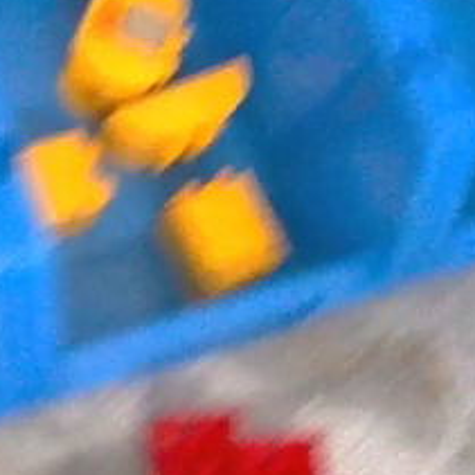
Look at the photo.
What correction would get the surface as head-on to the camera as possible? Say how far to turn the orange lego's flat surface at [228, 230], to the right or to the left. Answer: turn it left by 20 degrees
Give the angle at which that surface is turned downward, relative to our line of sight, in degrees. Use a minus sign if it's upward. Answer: -20
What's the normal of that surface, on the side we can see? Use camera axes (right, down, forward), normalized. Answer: [0.34, -0.31, -0.89]
